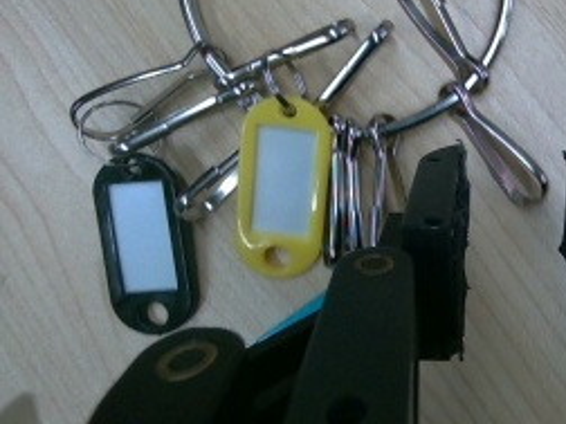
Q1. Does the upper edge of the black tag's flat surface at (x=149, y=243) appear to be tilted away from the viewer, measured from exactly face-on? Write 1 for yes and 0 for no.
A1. 0

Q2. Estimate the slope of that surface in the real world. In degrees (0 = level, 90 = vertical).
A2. 3 deg

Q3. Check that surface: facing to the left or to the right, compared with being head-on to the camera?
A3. left

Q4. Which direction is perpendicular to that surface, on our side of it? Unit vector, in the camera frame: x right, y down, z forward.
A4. (-0.27, 0.15, -0.95)

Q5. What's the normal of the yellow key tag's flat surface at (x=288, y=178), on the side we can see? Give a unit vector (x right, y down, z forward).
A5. (-0.27, 0.34, -0.90)

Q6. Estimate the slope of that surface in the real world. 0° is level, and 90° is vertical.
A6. 14 deg

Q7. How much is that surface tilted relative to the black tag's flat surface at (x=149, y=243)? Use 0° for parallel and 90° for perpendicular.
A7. 11 deg

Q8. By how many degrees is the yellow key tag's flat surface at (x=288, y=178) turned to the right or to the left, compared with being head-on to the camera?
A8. left by 16 deg

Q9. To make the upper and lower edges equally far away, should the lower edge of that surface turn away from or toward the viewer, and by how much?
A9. turn it toward the viewer by 17 deg

